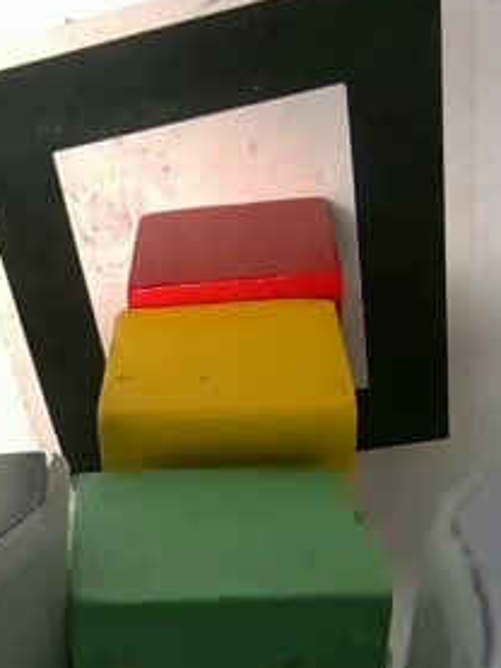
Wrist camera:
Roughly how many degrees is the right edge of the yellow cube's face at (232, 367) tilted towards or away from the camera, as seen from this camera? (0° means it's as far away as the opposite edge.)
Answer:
5 degrees towards the camera
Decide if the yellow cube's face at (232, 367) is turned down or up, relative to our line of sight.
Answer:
Up
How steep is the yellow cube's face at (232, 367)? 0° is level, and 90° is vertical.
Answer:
90 degrees
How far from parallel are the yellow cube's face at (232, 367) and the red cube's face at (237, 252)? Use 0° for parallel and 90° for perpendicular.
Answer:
2 degrees
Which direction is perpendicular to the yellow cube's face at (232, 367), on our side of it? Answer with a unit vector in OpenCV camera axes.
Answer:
x=-0.03, y=-0.89, z=-0.45
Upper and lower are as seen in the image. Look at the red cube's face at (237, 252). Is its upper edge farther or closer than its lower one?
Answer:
Farther
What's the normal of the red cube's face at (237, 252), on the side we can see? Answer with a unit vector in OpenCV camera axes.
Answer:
x=-0.04, y=-0.88, z=-0.47
